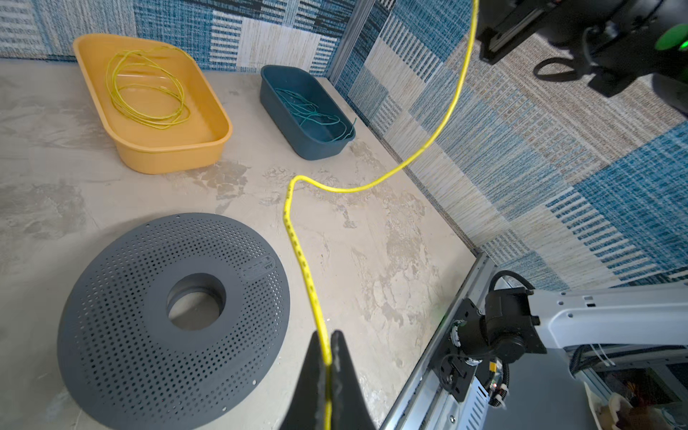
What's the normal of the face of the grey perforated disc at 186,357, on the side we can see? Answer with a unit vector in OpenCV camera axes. x=0.48, y=-0.54, z=-0.69
